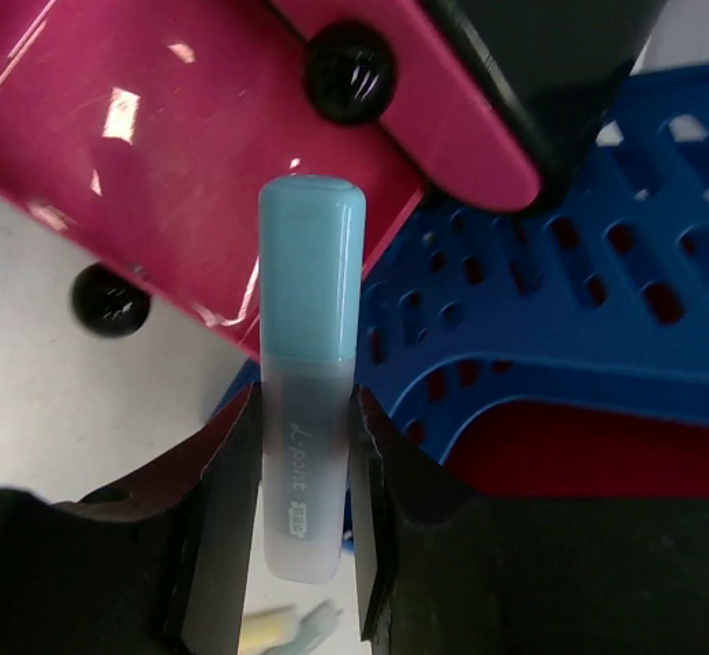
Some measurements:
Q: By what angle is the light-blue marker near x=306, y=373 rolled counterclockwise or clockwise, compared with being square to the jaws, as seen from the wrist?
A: clockwise by 2 deg
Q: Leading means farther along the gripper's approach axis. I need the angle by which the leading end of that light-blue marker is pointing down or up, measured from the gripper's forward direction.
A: up by 61 deg
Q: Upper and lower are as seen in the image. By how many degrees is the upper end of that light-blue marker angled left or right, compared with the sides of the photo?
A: right by 2 deg
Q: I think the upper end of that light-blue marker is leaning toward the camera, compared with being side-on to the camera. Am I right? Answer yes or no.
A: yes
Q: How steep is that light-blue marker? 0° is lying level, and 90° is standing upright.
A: 6 deg
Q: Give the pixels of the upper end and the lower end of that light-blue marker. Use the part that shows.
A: x=312, y=175 and x=299, y=582
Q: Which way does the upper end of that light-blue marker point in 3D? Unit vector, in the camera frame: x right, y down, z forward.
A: x=0.06, y=-0.93, z=-0.35
